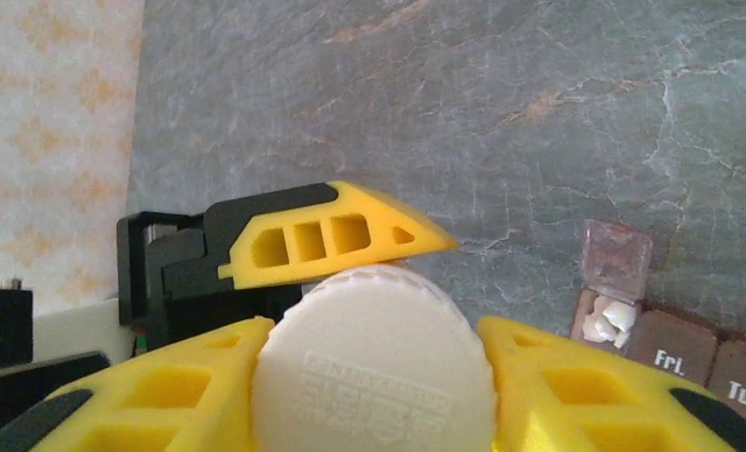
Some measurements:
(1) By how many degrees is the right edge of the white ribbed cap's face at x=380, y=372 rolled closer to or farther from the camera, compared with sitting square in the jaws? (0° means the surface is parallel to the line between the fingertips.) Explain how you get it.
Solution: Normal (right, down, forward): x=-0.05, y=0.02, z=-1.00
Line between the fingertips: x=1.00, y=0.00, z=-0.01
Result: 2 degrees closer
